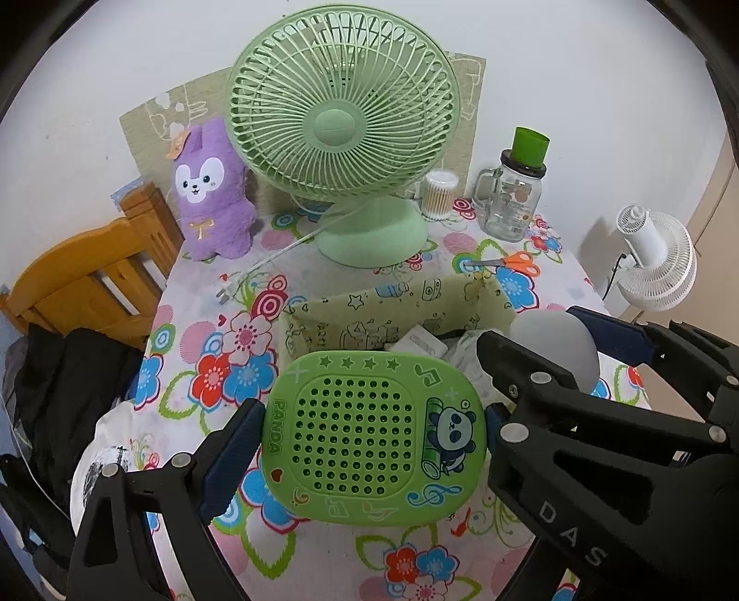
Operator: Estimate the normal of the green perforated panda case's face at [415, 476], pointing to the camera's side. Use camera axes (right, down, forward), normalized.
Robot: x=-0.03, y=-0.55, z=-0.83
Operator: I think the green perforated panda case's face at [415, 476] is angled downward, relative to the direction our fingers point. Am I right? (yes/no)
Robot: No.
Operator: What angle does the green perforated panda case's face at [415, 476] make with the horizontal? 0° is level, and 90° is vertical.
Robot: 5°.
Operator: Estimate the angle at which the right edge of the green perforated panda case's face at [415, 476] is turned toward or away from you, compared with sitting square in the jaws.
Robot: Toward by 2°.
